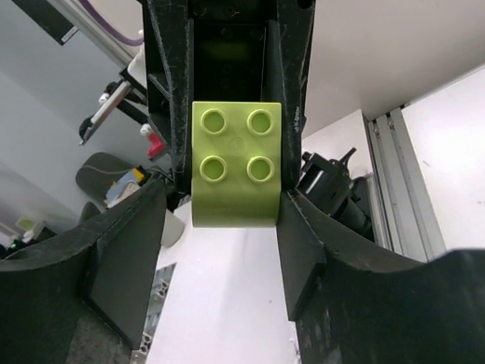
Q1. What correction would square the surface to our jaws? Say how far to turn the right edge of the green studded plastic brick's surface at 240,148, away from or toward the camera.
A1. turn it 6° toward the camera

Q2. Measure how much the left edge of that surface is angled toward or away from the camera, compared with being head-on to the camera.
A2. 7° toward the camera

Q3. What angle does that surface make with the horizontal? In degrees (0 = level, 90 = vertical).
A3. 70°

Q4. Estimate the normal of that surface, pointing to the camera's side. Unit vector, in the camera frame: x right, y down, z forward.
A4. (0.12, 0.06, -0.99)

